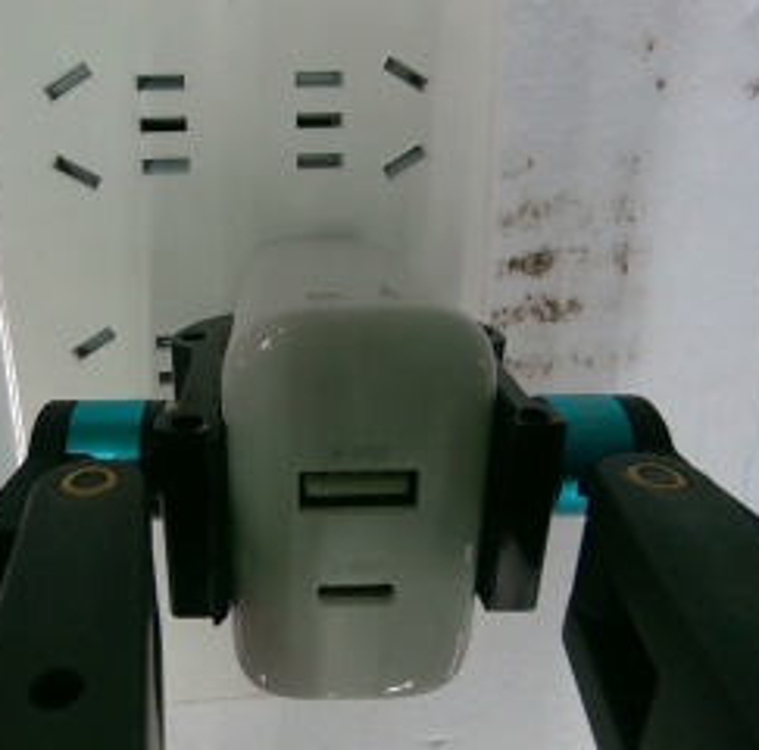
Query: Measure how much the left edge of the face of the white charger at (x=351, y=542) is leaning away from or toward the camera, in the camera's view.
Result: 12° toward
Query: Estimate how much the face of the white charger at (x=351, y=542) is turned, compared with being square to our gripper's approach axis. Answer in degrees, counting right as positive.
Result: 3
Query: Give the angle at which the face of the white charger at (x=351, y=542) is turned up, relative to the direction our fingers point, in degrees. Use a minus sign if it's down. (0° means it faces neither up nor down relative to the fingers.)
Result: 0
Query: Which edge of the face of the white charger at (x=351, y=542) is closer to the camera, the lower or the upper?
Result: Upper
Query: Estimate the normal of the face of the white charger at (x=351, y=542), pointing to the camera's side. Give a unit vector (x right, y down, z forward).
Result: x=0.22, y=0.31, z=-0.92
